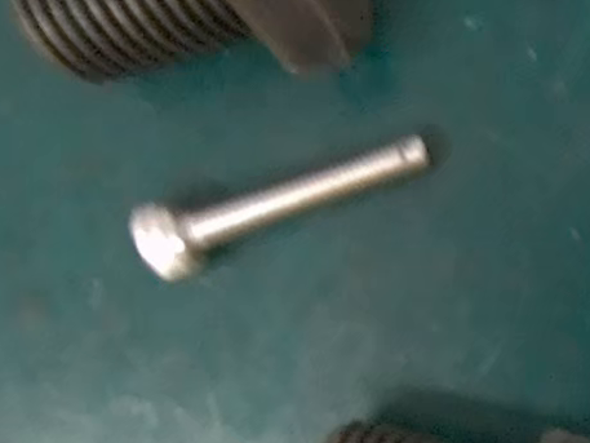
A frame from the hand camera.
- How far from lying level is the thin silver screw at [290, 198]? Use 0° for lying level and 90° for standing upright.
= 5°
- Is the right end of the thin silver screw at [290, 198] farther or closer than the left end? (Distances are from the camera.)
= Closer
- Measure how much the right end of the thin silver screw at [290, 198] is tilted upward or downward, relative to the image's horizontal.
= Up by 20°
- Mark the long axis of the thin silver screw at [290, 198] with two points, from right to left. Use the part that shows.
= [428, 148] and [139, 253]
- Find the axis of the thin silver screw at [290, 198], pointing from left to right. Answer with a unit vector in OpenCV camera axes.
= [0.91, -0.38, -0.18]
